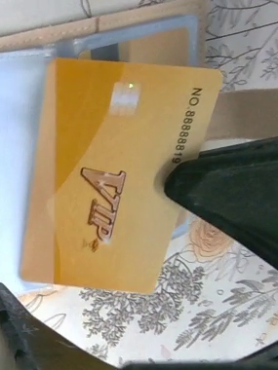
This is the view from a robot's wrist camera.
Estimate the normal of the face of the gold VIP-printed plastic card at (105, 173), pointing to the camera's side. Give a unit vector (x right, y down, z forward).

x=0.17, y=0.32, z=-0.93

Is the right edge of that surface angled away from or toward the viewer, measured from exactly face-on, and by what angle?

6° away from the viewer

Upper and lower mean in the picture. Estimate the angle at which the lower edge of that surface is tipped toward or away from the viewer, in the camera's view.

17° away from the viewer

